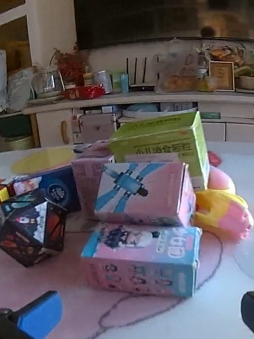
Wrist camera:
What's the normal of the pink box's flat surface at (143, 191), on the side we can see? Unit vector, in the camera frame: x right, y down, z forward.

[-0.32, -0.46, -0.83]

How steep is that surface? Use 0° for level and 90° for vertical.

39°.

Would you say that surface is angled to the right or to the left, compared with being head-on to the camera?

Left.

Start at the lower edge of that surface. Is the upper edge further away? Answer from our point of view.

Yes.

